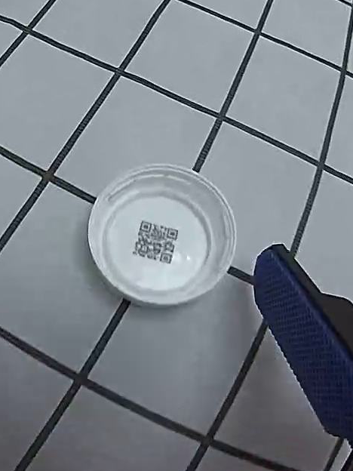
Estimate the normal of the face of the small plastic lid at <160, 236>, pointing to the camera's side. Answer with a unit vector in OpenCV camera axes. x=0.25, y=-0.32, z=-0.91
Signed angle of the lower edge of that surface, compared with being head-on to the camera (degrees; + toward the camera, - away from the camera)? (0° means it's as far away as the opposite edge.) 19
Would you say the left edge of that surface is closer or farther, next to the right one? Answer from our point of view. Closer.
